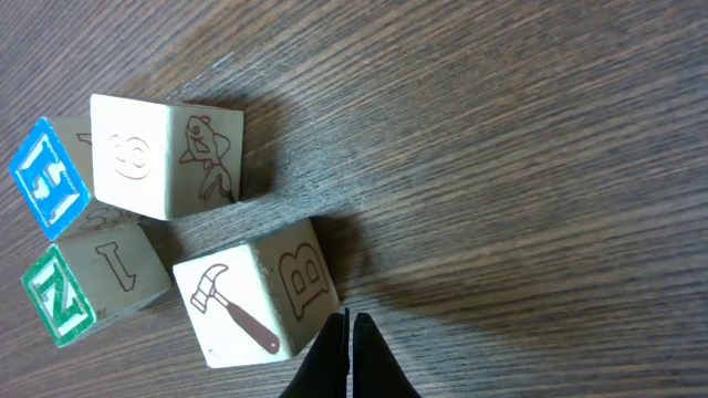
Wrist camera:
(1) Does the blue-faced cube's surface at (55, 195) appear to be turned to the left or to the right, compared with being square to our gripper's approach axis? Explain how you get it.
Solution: Normal (right, down, forward): [-0.38, 0.17, -0.91]
Fingers: [0.00, -0.42, 0.91]
Result: To the left.
